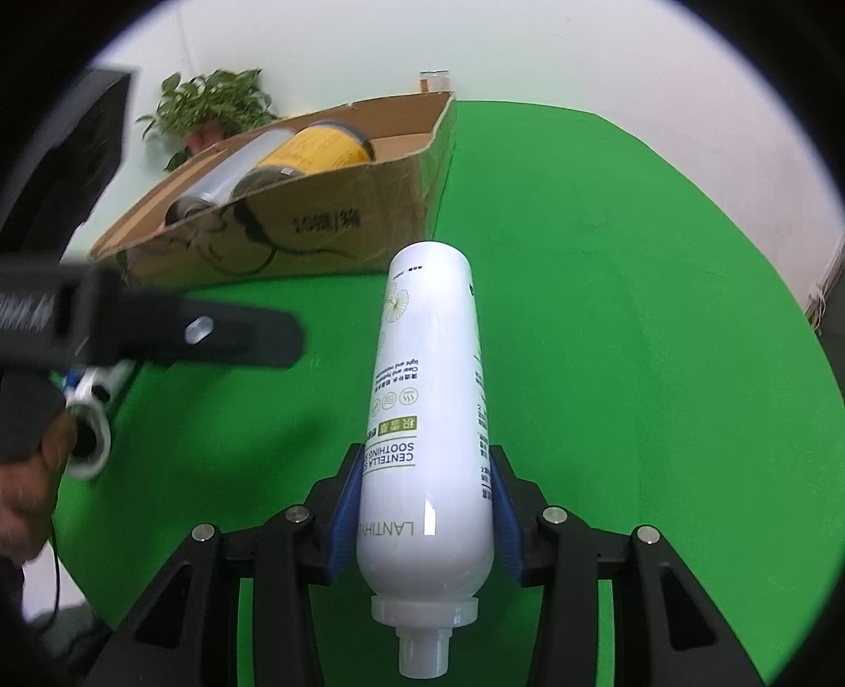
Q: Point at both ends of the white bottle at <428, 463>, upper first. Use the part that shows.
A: <430, 241> and <424, 678>
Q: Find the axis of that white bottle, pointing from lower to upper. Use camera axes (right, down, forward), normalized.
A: (0.02, -0.82, 0.57)
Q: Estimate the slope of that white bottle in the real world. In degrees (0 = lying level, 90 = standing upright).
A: 5 deg
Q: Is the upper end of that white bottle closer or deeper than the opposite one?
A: deeper
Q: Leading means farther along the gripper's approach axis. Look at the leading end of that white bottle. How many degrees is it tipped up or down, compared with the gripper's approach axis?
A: 44 deg up
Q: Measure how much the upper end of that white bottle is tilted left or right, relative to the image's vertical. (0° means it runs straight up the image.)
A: 1 deg right
